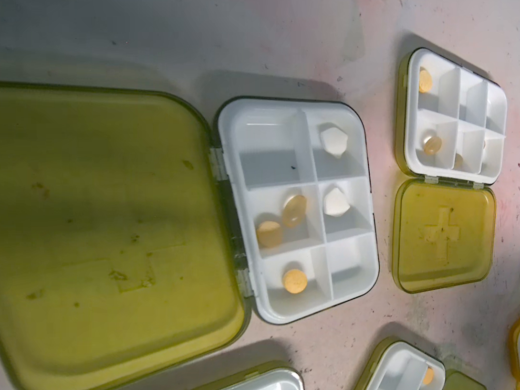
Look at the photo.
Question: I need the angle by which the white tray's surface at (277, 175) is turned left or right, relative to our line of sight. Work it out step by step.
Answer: Normal (right, down, forward): x=0.22, y=0.05, z=-0.97
Result: 15 degrees right.

